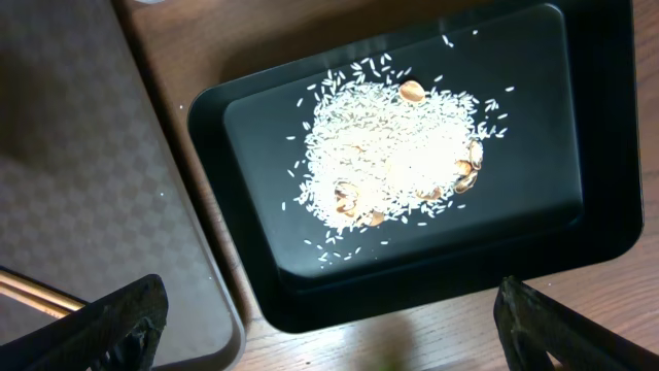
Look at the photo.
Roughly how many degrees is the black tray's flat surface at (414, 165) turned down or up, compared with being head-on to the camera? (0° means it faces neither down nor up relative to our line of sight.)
Down by 13°.
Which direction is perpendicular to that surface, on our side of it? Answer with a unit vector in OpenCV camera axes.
(-0.02, 0.27, -0.96)
